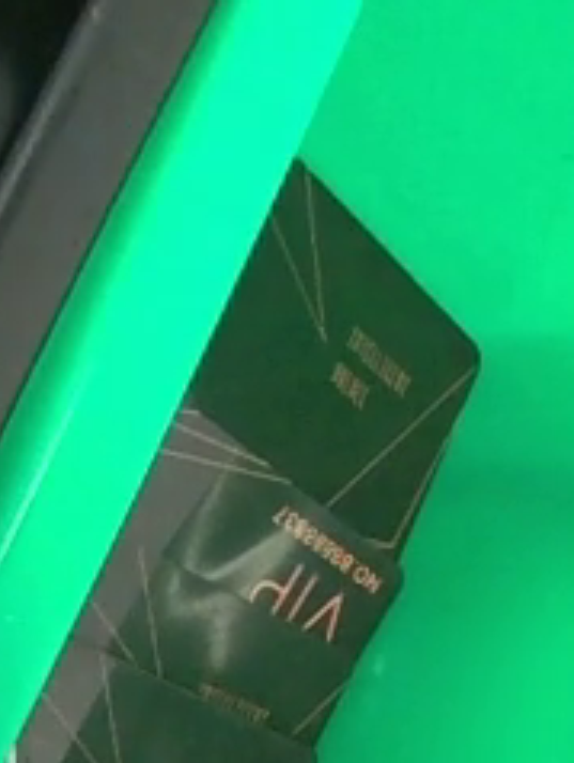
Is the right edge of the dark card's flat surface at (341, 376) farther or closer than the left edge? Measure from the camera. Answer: Farther
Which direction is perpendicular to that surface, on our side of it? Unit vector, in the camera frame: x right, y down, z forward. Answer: [0.66, 0.03, -0.75]
